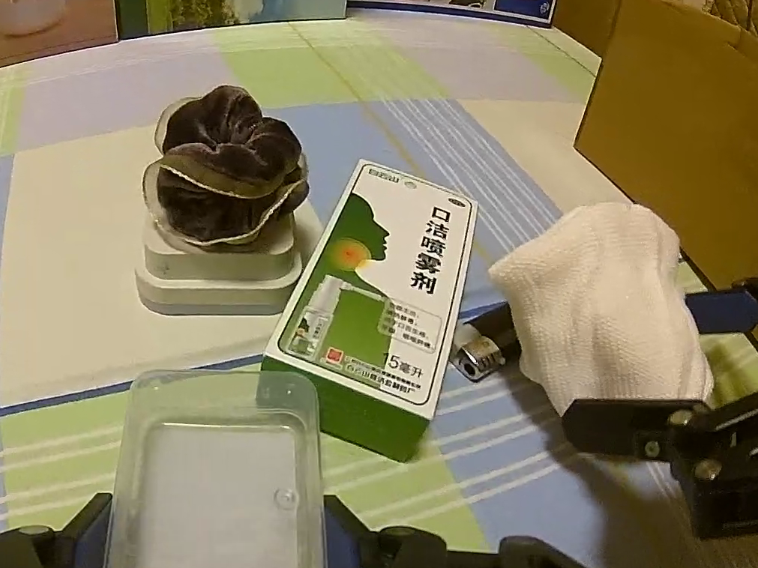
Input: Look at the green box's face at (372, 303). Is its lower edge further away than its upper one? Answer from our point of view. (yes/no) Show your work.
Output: Normal (right, down, forward): x=0.23, y=-0.66, z=-0.71
Result: No
